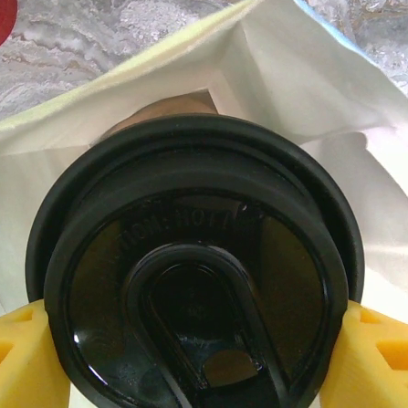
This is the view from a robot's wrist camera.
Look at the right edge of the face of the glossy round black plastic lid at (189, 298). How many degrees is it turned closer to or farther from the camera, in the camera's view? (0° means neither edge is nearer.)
farther by 1°
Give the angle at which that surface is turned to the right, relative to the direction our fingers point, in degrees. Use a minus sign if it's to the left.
1
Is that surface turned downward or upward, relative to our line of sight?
down
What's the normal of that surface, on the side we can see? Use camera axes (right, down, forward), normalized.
[0.05, 0.31, -0.95]
